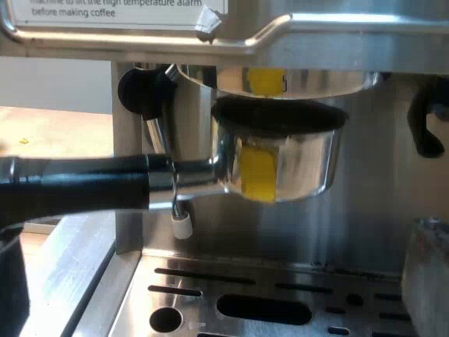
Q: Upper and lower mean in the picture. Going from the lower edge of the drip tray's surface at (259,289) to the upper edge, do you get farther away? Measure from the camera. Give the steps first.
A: Normal (right, down, forward): (0.02, -0.88, -0.48)
Result: yep
